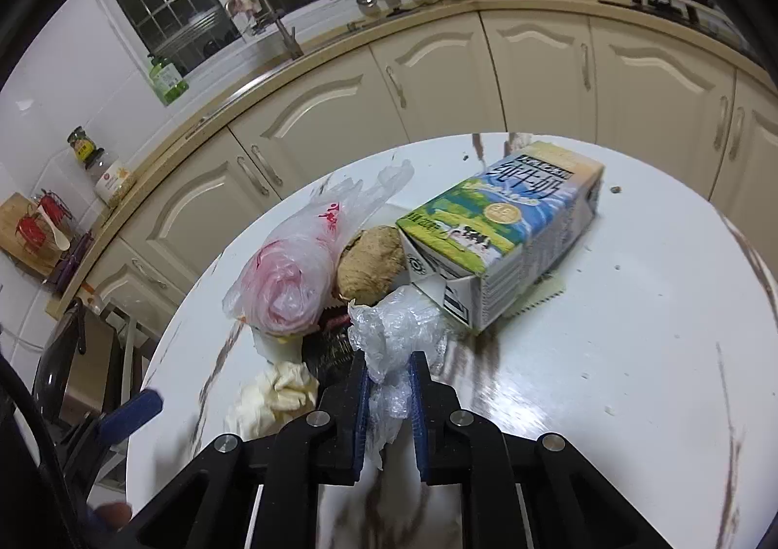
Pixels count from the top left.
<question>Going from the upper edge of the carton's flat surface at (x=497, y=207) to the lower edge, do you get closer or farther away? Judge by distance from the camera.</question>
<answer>closer</answer>
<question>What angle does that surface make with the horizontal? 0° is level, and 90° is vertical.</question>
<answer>9°</answer>
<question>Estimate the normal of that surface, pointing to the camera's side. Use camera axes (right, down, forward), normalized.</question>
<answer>(-0.22, -0.64, -0.73)</answer>
